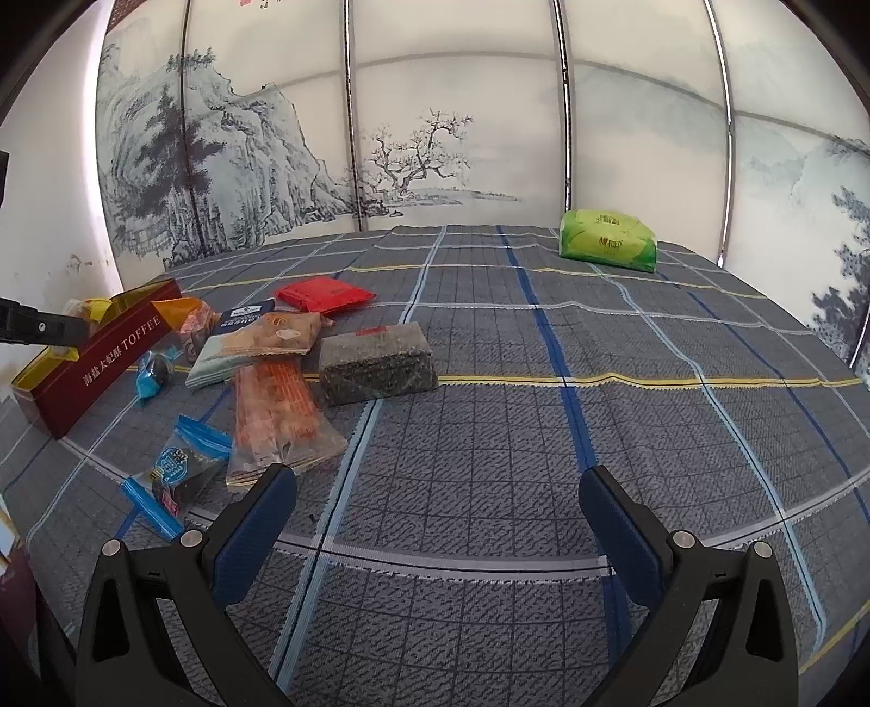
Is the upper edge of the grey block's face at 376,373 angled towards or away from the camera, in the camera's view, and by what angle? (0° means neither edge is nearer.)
Towards by 29 degrees

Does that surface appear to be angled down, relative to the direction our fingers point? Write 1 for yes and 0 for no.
1

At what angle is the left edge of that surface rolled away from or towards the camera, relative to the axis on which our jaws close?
Towards by 12 degrees

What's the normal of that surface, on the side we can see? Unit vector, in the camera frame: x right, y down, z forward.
[0.21, 0.44, -0.87]

